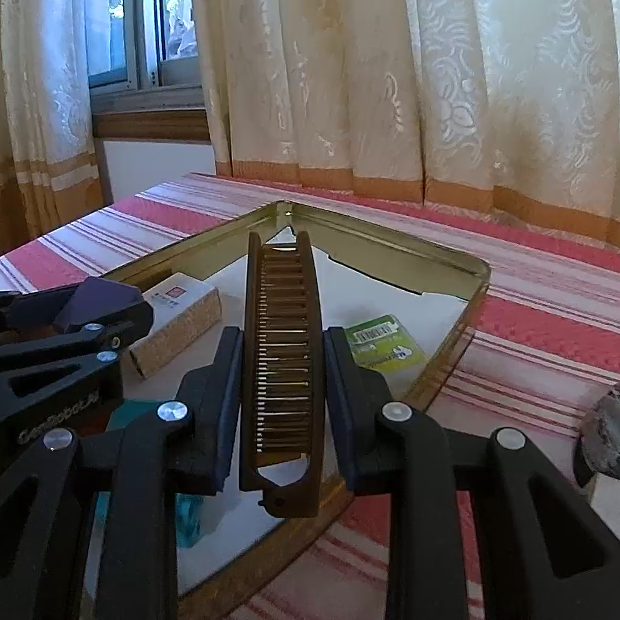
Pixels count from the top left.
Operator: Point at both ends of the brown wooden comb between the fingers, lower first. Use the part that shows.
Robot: (283,517) and (282,232)
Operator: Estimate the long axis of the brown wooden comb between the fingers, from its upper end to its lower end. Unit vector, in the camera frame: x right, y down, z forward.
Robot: x=0.05, y=0.84, z=-0.54
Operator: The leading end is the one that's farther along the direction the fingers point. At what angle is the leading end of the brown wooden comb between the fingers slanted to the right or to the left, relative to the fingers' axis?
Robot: 0°.
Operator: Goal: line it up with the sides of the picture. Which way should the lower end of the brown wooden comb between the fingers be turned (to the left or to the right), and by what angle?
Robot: 0°.
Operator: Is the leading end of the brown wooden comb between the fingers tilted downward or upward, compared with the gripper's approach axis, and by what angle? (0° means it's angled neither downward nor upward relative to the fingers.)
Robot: Upward by 32°.
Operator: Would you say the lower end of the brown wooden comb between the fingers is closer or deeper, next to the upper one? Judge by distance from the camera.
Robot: Closer.
